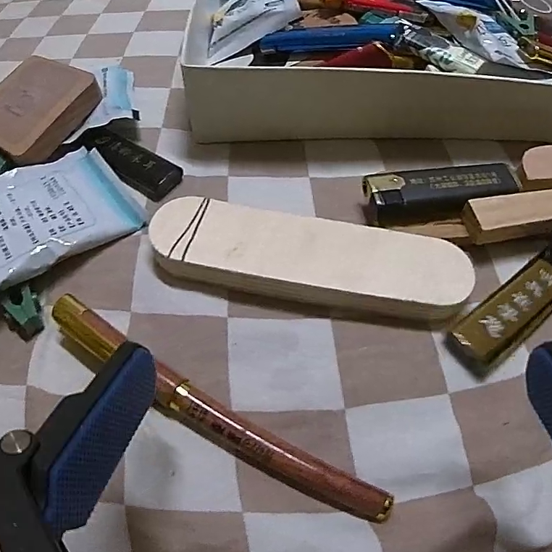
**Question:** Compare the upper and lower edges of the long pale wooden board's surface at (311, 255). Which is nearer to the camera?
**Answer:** Lower.

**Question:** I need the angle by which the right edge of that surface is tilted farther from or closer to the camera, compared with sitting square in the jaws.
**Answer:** Farther by 7°.

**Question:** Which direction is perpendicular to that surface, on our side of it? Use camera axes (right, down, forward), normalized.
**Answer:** (0.02, -0.52, -0.85)

